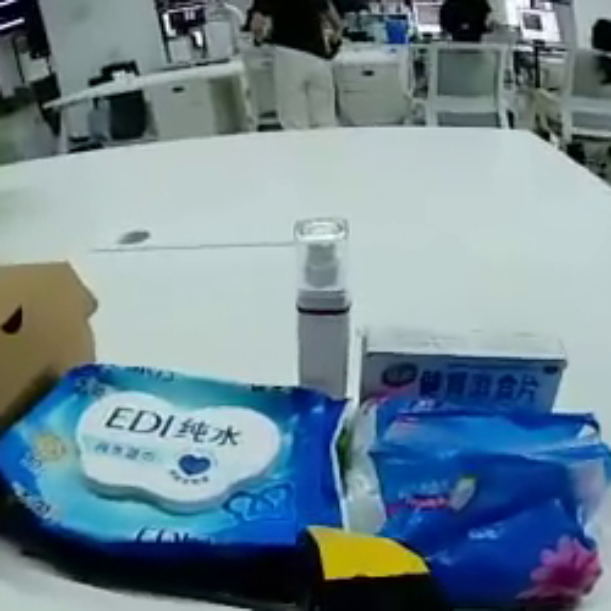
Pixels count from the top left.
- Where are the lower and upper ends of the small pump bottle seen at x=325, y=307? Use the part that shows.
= x=321, y=397 and x=323, y=218
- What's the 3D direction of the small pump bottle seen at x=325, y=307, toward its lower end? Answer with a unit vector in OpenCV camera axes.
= [0.00, 0.94, 0.34]
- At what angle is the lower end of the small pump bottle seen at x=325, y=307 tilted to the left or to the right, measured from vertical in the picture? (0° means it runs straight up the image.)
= 1° to the left
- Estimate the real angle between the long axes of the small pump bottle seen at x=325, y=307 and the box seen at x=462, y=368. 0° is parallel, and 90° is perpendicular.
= 89°
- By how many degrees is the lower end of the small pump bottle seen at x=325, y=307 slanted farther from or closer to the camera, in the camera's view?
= 21° farther from the camera
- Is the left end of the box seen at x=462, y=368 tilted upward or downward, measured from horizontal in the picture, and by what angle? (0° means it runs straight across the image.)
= 4° upward
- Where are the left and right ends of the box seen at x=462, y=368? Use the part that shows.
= x=358, y=361 and x=564, y=374
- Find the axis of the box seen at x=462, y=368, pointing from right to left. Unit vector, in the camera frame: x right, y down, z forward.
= [-0.99, -0.05, 0.11]
